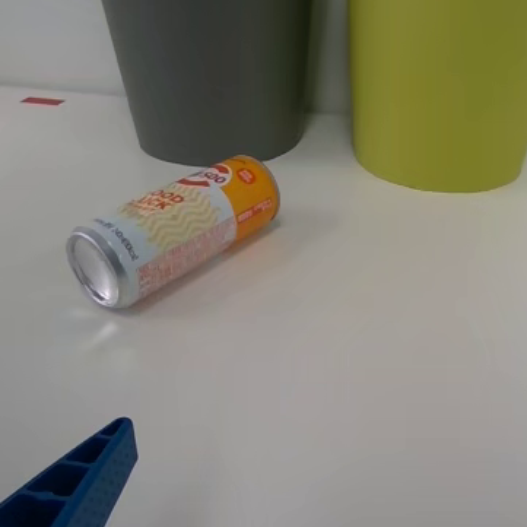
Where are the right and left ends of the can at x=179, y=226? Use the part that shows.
x=272, y=175 and x=79, y=282
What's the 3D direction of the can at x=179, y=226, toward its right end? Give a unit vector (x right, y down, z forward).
(0.64, -0.46, 0.62)
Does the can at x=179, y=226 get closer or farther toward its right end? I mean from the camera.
farther
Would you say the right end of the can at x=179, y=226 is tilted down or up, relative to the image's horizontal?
up
